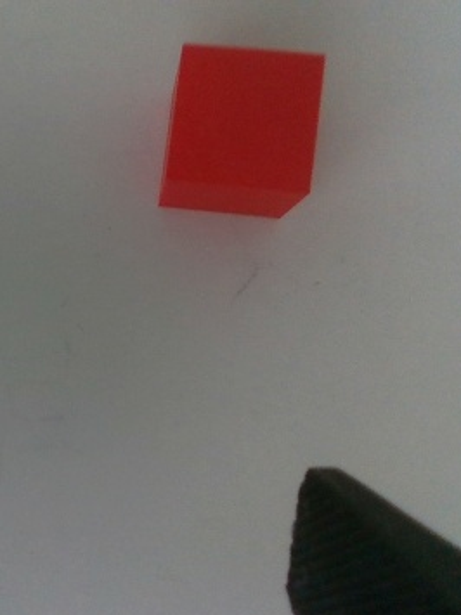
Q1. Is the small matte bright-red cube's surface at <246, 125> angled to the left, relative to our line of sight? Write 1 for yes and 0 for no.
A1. 0

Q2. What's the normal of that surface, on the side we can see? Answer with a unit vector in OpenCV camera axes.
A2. (0.13, -0.04, -0.99)

